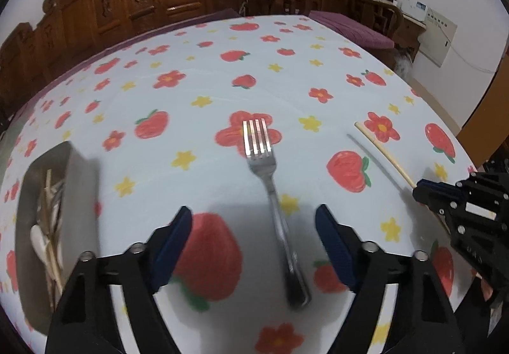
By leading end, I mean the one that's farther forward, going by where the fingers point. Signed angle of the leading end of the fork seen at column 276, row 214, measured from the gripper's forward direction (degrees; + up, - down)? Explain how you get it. Ends: upper column 249, row 119; lower column 302, row 308
Axis, lower to upper (right, down, forward): (-0.21, -0.86, 0.46)
Fingers: (-0.01, -0.36, 0.93)
Result: 41
